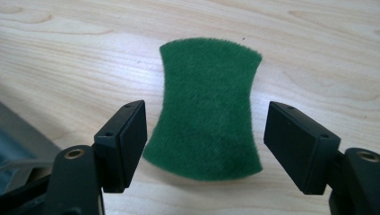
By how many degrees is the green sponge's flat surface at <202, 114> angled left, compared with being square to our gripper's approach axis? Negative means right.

3

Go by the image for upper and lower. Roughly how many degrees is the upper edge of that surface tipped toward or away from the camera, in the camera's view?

away from the camera by 14 degrees

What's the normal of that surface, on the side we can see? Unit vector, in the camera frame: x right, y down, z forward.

[-0.04, -0.27, -0.96]

